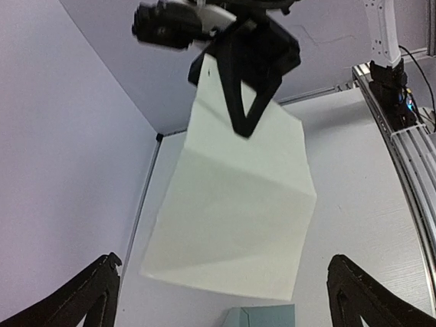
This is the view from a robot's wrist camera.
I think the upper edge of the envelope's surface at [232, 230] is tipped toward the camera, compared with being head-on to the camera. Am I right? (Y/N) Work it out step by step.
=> Normal (right, down, forward): x=0.39, y=0.10, z=-0.91
Result: Y
